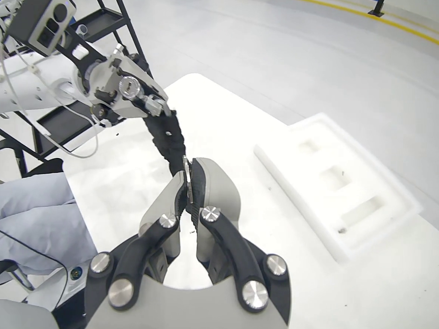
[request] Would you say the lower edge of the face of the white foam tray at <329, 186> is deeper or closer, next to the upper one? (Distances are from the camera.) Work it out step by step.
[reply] Normal (right, down, forward): (-0.07, -0.49, -0.87)
Result: closer
